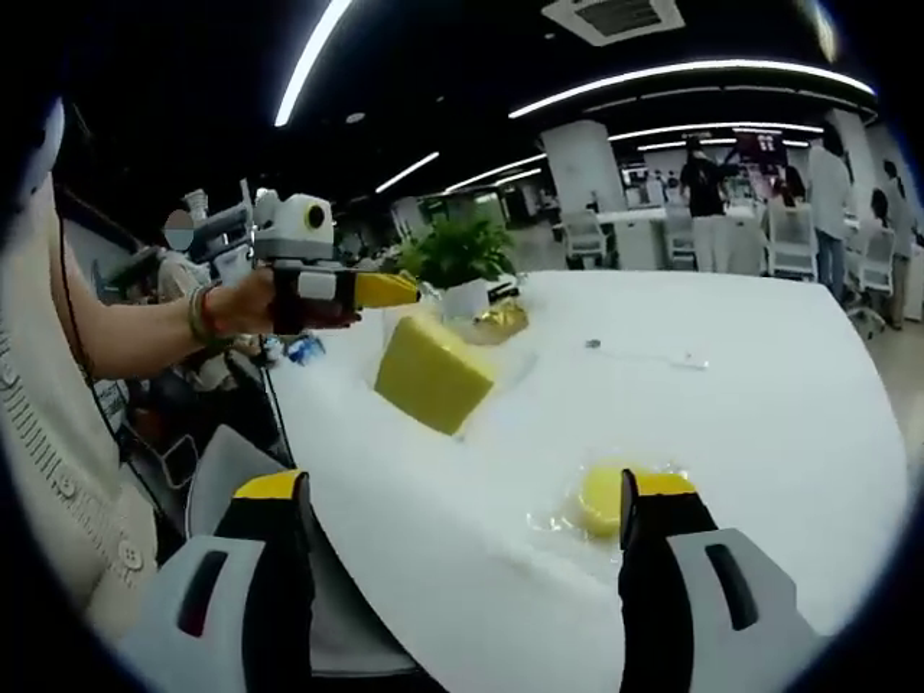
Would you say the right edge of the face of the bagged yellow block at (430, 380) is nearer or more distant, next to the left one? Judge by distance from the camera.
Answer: Nearer
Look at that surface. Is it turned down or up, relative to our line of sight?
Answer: Down
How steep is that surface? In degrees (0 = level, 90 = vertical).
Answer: 74 degrees
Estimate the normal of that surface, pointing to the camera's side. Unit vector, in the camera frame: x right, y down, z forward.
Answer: [-0.25, 0.19, -0.95]
